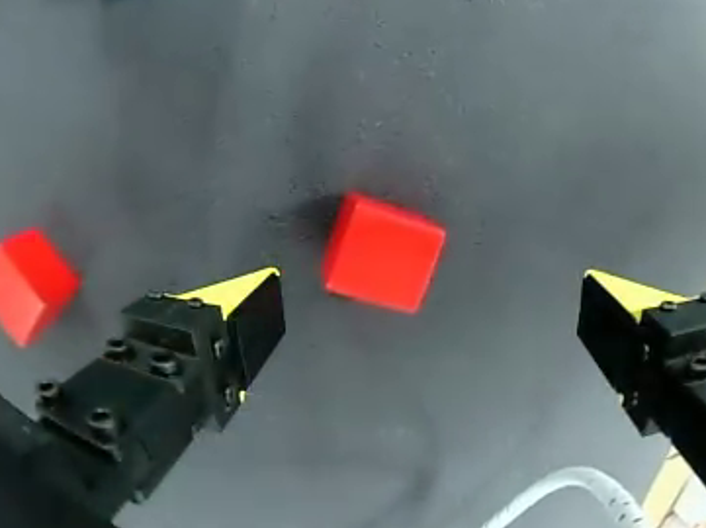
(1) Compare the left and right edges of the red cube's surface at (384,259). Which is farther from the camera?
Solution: right
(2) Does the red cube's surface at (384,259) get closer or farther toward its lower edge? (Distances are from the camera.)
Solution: farther
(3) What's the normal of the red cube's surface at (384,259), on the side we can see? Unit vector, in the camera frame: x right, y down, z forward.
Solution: [0.13, 0.27, -0.95]
